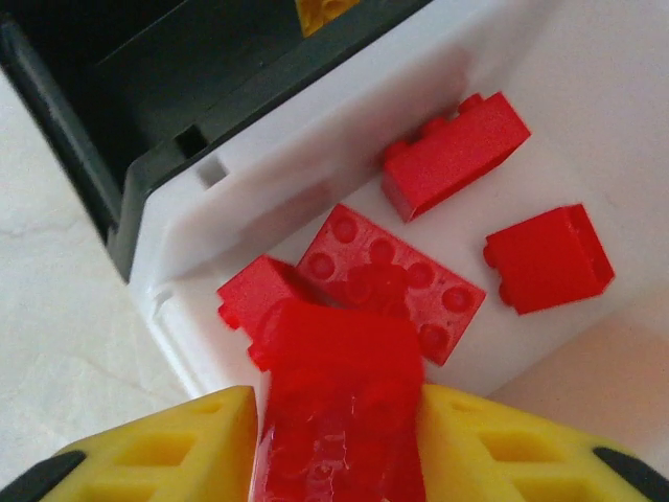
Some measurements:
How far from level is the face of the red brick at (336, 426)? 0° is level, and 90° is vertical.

13 degrees

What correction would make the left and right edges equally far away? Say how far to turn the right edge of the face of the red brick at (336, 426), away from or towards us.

turn it 1 degree towards us

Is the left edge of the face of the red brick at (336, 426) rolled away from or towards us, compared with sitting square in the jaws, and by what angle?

1 degree towards us

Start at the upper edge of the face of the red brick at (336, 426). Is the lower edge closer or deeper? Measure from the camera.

deeper

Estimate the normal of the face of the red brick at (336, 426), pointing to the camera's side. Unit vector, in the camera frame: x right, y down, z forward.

[0.02, 0.11, -0.99]

